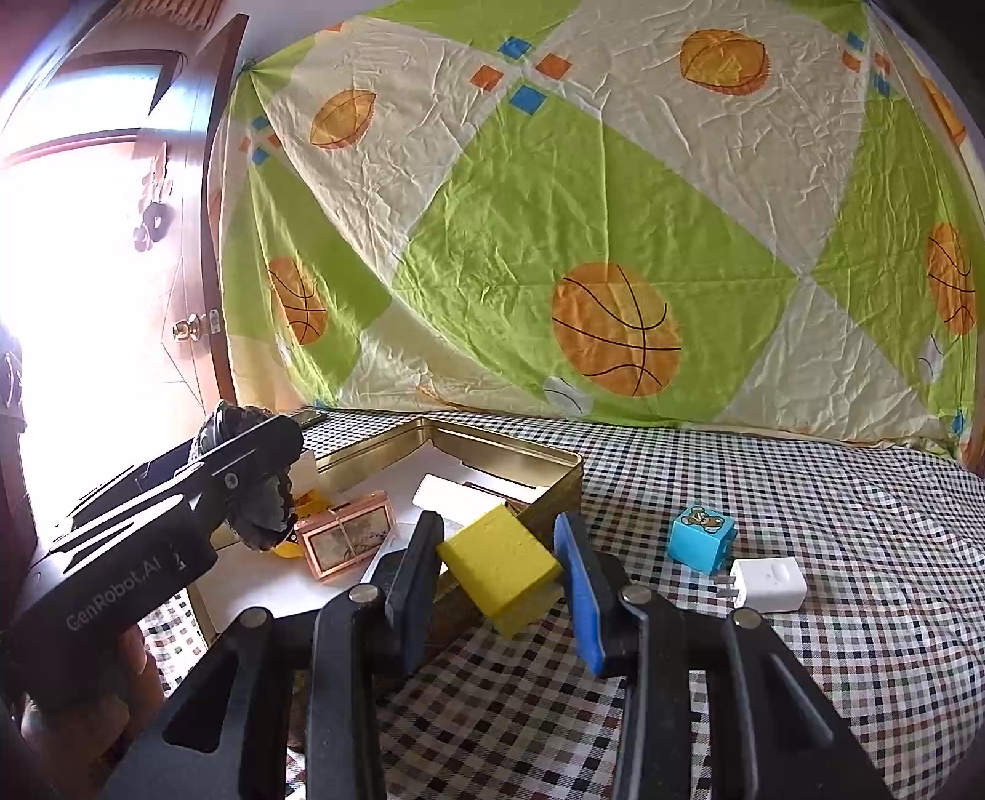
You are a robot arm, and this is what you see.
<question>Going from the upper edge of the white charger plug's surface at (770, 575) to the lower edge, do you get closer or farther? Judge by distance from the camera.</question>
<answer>Closer.</answer>
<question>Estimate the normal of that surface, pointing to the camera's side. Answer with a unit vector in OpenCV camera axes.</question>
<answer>(-0.10, -0.96, -0.27)</answer>
